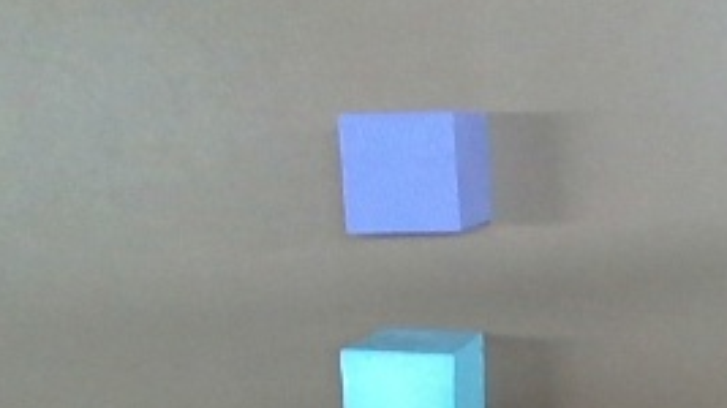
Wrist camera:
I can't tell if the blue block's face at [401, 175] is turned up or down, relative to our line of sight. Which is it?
down

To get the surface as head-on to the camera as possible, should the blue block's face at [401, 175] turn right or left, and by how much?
turn it 20 degrees right

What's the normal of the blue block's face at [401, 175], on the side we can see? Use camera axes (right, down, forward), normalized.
(-0.37, 0.16, -0.92)

